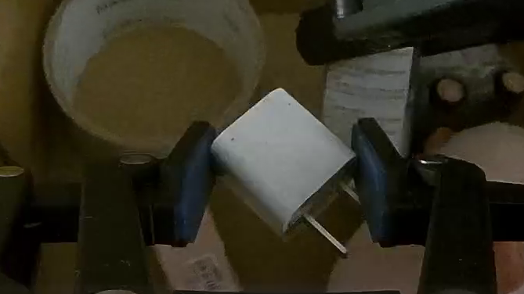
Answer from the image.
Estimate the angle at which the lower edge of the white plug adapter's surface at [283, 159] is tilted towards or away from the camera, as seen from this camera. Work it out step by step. Normal (right, down, forward): x=-0.12, y=-0.43, z=-0.90
Result: Towards the camera by 24 degrees
